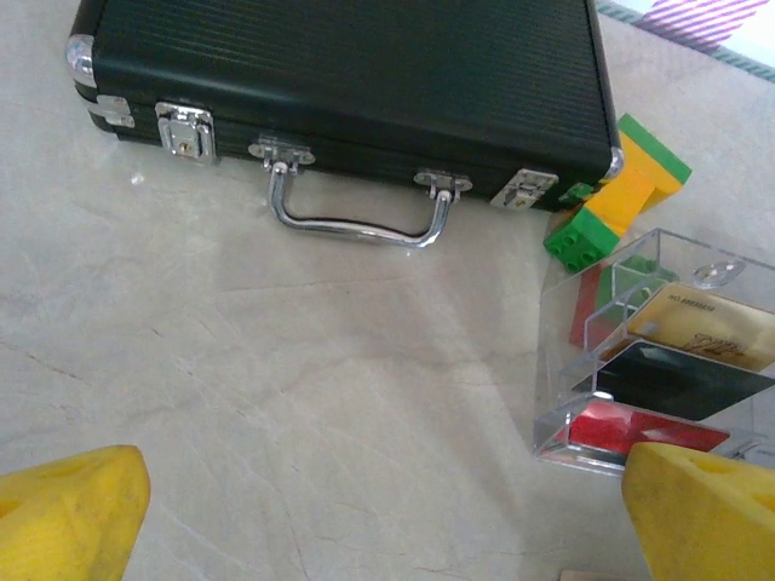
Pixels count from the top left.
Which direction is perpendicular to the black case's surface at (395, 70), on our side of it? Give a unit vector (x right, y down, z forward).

(0.27, -0.31, -0.91)

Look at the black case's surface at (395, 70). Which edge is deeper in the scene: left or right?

the right edge

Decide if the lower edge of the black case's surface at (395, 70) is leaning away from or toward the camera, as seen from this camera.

toward the camera

